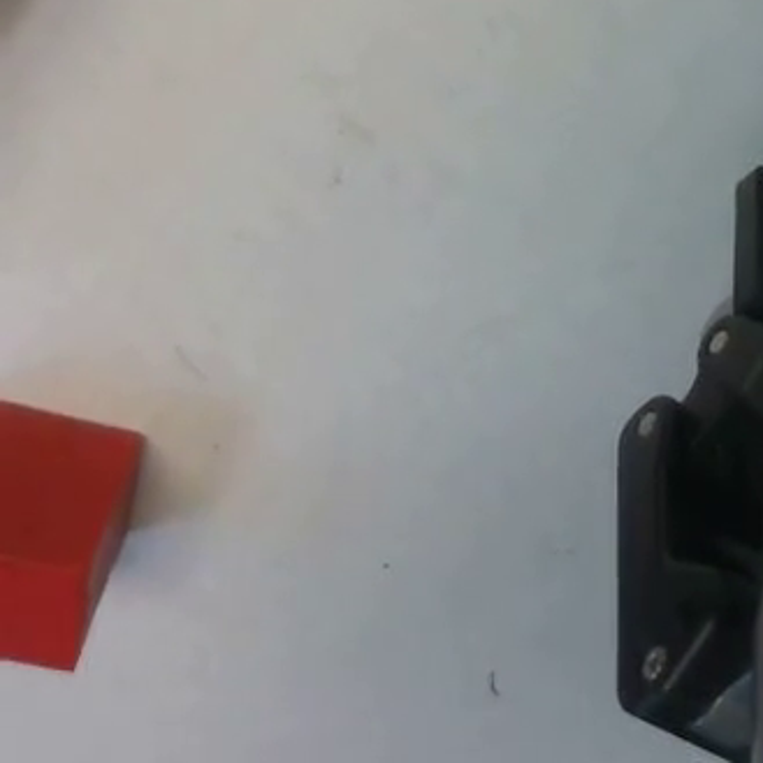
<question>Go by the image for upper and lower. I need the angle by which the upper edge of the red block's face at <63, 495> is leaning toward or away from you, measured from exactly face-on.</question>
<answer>away by 36 degrees</answer>
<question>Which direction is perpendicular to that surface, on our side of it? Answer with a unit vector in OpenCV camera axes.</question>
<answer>x=0.21, y=-0.64, z=-0.74</answer>
